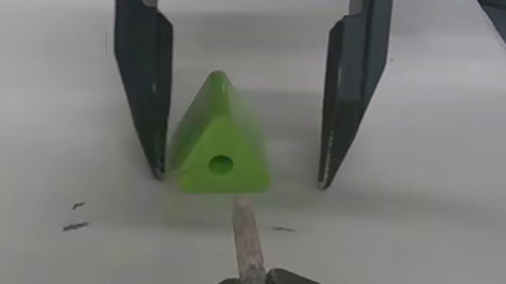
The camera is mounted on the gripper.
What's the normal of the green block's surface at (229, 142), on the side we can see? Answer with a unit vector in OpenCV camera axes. (0.07, 0.46, -0.88)
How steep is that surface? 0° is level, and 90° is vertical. 85 degrees
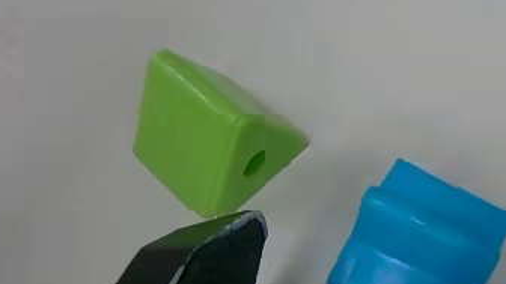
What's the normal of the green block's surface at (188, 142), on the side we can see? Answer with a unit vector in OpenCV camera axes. (-0.69, 0.25, -0.68)
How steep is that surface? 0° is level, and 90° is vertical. 58 degrees
